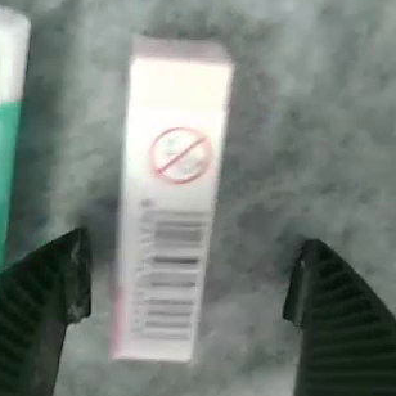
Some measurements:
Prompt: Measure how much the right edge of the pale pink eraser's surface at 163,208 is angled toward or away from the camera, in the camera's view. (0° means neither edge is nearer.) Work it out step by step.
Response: Normal (right, down, forward): (0.11, 0.46, -0.88)
Result: away from the camera by 4 deg

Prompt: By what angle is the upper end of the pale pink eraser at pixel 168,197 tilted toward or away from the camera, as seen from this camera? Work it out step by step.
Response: Ends: upper 182,39; lower 153,363
Axis, lower to upper (right, down, forward): (0.10, -0.89, -0.45)
Result: toward the camera by 29 deg

